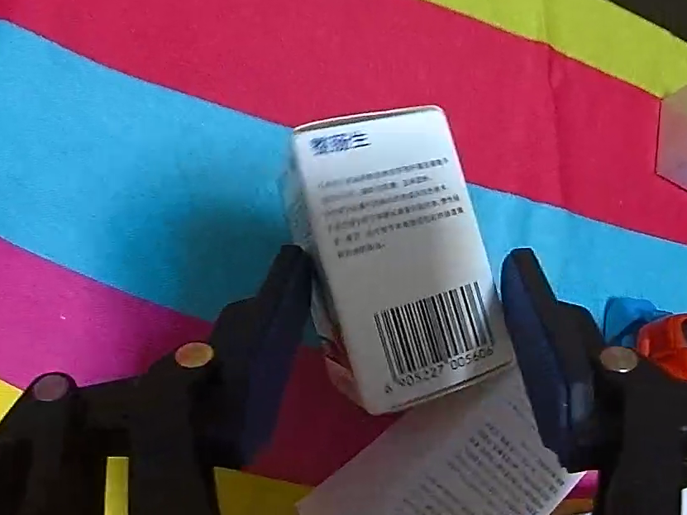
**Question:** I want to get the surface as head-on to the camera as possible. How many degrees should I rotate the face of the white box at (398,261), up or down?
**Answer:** Turn it 4 degrees down

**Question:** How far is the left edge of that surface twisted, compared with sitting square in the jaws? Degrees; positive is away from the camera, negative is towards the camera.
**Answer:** -16

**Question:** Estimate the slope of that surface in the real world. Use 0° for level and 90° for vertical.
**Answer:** 2 degrees

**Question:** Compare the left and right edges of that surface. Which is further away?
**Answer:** Right

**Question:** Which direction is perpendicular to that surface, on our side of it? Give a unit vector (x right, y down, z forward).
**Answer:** x=0.17, y=-0.07, z=-0.98

